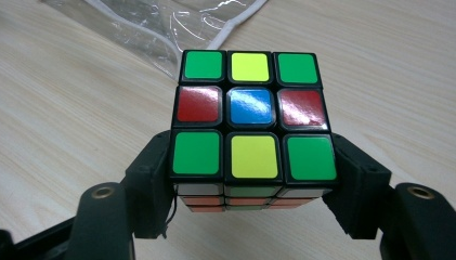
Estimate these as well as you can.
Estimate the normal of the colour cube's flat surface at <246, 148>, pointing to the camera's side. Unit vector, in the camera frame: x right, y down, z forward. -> (0.04, -0.43, -0.90)
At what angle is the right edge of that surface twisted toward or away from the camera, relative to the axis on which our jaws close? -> 1 degree away from the camera
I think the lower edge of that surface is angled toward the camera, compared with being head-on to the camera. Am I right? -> yes
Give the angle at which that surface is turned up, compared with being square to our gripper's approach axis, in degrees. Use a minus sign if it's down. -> 44
